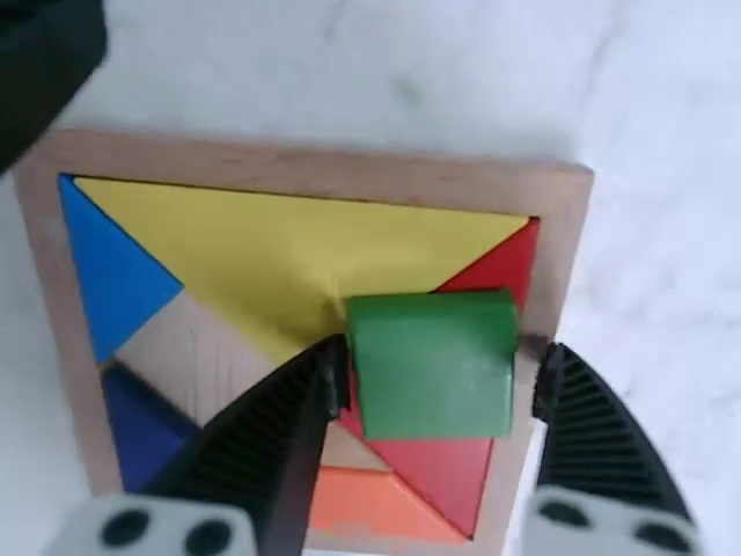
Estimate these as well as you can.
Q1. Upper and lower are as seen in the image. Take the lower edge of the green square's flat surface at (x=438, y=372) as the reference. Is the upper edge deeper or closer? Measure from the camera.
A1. Closer.

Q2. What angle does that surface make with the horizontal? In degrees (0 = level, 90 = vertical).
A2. 2°.

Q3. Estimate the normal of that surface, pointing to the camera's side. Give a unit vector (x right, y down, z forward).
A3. (-0.05, 0.41, -0.91)

